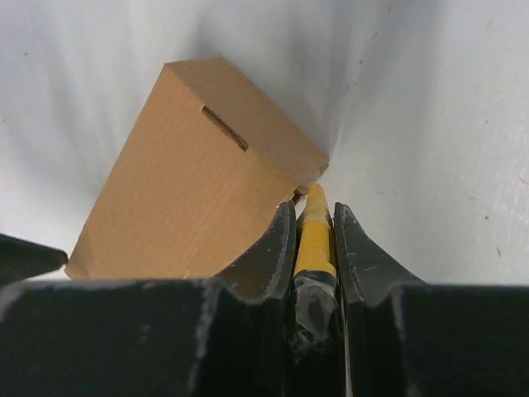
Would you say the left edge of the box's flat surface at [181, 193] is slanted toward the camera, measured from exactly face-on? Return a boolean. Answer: False
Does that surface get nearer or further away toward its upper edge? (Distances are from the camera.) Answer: Nearer.
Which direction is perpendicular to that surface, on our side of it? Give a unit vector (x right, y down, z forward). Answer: (-0.48, 0.32, -0.81)
